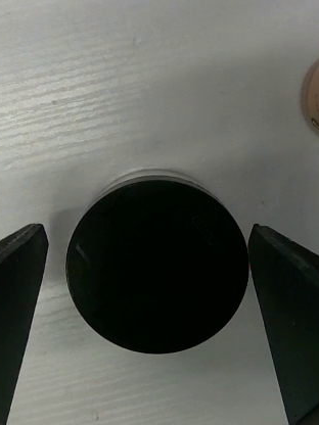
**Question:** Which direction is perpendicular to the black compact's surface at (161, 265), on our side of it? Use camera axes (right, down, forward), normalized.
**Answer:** [0.03, 0.24, -0.97]

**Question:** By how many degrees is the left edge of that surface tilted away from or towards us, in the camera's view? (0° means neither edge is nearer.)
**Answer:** 2 degrees towards.

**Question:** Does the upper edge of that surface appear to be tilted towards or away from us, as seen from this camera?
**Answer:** Towards.

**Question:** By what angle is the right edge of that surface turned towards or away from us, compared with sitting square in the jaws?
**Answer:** 1 degree away.

